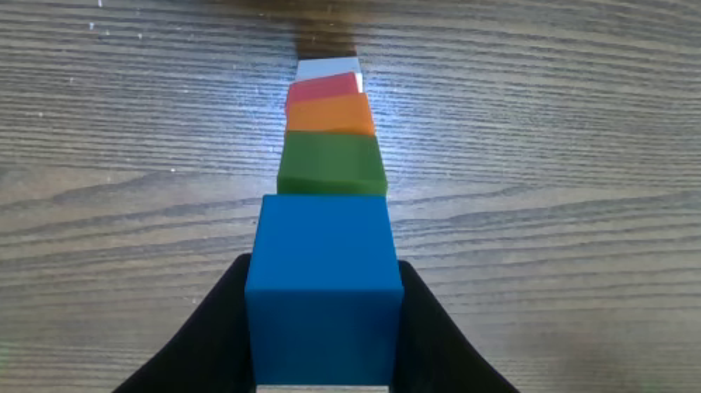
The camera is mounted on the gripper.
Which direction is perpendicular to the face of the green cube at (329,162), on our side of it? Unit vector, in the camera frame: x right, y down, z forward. x=0.05, y=-0.79, z=-0.61
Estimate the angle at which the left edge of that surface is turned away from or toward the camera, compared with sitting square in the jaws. 0 degrees
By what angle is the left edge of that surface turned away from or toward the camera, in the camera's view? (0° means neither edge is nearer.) 2 degrees toward
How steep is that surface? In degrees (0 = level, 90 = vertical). 83 degrees
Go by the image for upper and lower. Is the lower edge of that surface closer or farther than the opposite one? Closer
